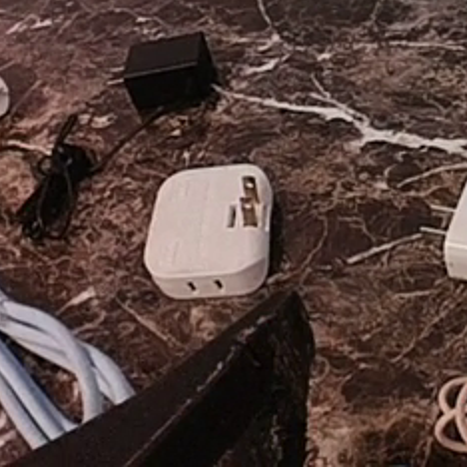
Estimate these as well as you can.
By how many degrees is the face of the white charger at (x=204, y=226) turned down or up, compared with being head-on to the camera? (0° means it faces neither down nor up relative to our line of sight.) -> Up by 42 degrees
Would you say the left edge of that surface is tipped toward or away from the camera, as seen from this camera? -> Away from the camera
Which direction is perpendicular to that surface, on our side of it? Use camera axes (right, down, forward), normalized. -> [-0.32, -0.62, -0.71]
